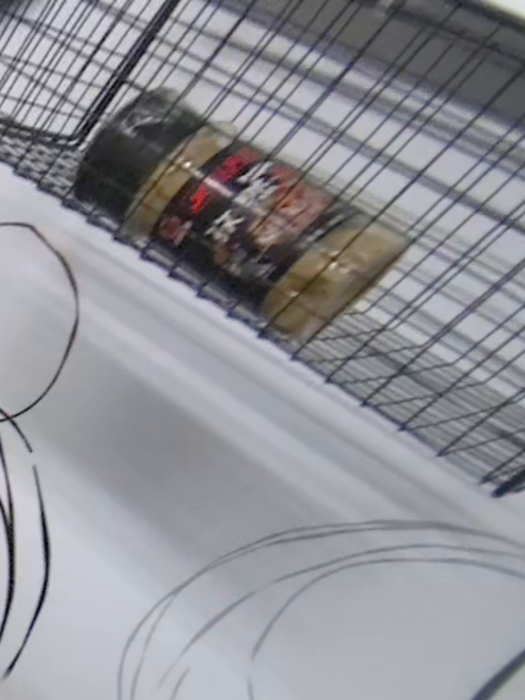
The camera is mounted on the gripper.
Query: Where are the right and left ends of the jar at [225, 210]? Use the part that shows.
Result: [362, 296] and [99, 130]
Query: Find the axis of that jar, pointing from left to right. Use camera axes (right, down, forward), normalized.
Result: x=0.72, y=0.66, z=-0.23
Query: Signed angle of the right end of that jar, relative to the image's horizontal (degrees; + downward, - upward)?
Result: 32
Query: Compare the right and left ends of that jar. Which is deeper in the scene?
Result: the left end
